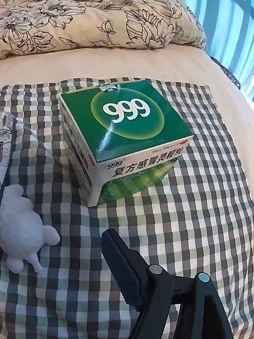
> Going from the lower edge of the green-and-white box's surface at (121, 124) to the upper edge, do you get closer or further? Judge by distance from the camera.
Further
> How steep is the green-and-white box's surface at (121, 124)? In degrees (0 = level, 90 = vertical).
1°
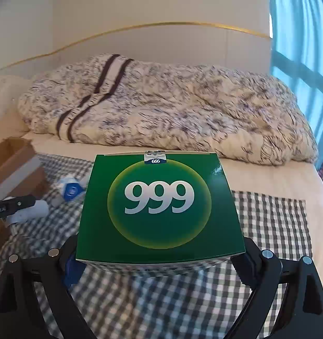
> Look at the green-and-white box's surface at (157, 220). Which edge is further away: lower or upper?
Upper
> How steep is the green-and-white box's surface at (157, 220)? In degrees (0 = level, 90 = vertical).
14°
